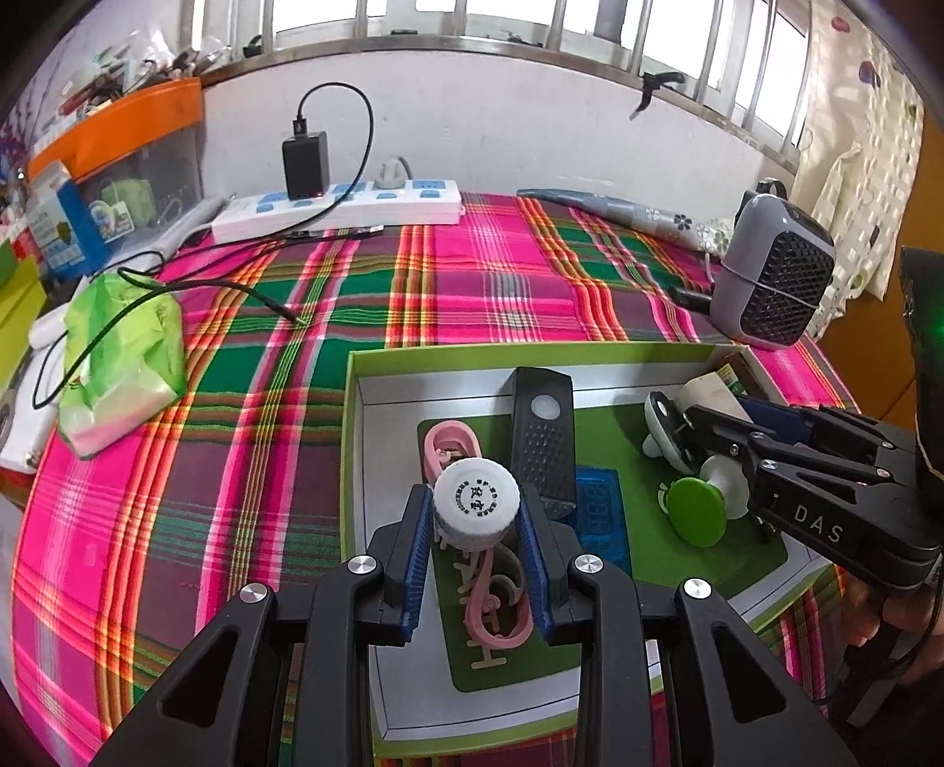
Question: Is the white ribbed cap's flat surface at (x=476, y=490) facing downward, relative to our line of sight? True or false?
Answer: false

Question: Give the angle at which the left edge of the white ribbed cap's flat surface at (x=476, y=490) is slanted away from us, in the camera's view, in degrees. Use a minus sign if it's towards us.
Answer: -5

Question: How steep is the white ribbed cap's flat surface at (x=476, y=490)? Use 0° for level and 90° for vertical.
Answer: 6 degrees

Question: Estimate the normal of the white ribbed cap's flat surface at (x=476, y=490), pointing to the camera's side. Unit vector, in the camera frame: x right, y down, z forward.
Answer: x=0.07, y=-0.60, z=-0.80

